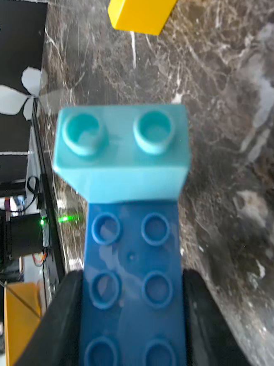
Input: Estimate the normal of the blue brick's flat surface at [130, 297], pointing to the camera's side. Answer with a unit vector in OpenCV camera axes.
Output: x=-0.07, y=-0.33, z=-0.94
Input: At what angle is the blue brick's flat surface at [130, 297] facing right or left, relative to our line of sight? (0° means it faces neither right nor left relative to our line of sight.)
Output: Left by 5°.
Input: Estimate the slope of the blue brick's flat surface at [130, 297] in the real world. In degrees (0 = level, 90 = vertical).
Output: 63°.
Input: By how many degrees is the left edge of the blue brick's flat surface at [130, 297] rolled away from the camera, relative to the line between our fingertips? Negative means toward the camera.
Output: 5
